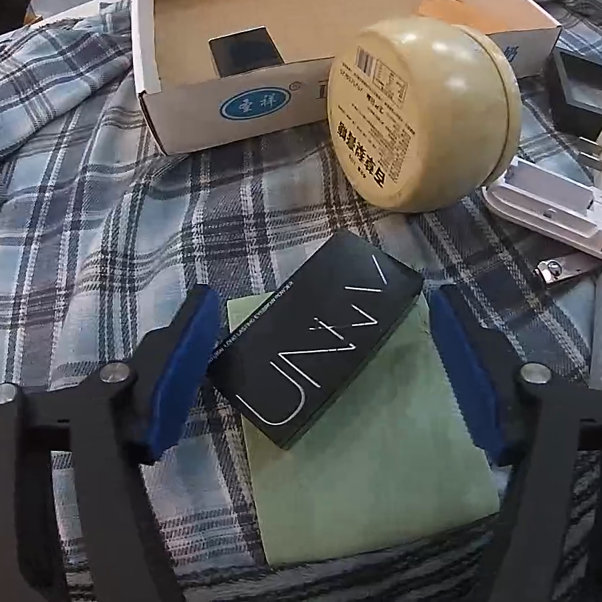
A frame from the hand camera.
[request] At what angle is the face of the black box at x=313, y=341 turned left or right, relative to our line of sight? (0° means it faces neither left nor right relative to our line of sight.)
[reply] left by 1 deg
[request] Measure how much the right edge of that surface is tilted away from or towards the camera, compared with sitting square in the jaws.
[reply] 0 deg
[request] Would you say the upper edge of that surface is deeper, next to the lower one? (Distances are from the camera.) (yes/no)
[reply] yes
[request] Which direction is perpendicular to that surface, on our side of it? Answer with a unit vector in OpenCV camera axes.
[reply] (-0.04, -0.40, -0.91)
